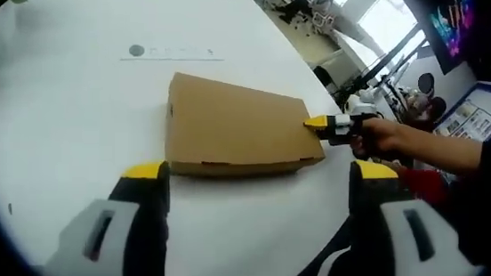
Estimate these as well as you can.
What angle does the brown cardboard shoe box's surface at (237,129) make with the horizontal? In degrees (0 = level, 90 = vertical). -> 2°
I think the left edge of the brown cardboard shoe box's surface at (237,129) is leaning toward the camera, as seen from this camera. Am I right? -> Yes
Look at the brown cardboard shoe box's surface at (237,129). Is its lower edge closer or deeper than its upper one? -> Closer
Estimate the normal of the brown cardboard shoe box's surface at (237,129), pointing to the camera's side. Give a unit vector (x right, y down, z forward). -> (0.46, -0.40, -0.79)
